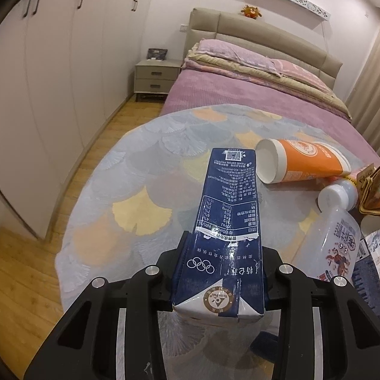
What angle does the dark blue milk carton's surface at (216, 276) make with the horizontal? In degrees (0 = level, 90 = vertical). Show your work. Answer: Normal (right, down, forward): [-0.10, -0.73, -0.67]
Up: [0.10, -0.59, -0.80]
Result: 16 degrees
